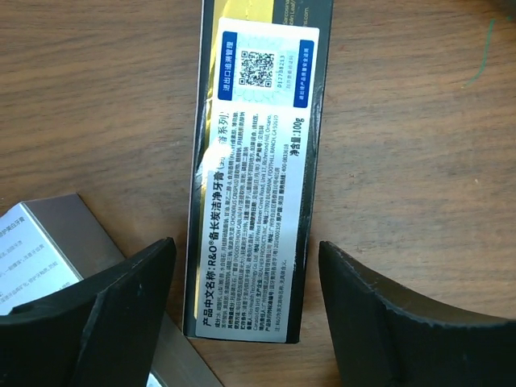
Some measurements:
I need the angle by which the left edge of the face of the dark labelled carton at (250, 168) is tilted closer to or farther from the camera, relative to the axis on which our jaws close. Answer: 0°
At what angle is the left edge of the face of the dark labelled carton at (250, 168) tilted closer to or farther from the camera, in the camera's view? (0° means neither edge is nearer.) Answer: 1° farther
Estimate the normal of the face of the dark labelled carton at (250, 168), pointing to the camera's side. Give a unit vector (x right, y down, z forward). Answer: (0.00, 0.10, -1.00)
